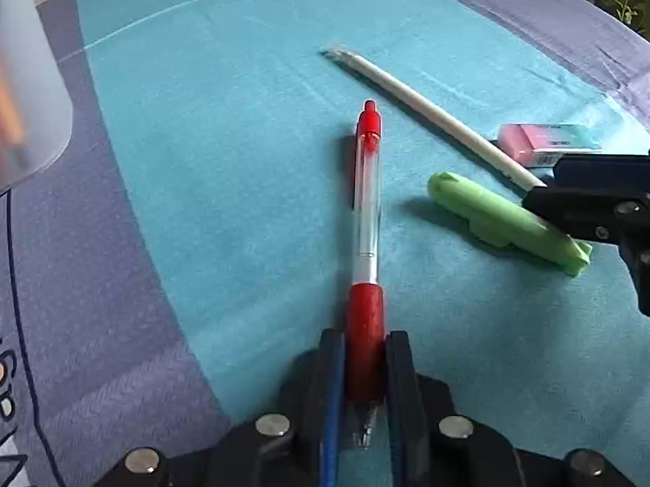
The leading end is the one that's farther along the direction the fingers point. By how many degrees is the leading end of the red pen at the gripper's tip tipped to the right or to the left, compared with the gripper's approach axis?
0 degrees.
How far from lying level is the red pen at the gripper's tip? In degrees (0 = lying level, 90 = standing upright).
4 degrees.
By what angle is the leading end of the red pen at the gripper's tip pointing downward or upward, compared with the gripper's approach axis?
Up by 36 degrees.
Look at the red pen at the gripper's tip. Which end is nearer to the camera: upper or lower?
Lower.
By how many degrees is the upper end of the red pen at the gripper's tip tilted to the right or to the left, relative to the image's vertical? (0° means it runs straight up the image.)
0 degrees.
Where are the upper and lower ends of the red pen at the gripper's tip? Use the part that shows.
367,100 and 365,447
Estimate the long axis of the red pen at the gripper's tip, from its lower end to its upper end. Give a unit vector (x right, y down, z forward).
x=0.07, y=-0.79, z=0.61
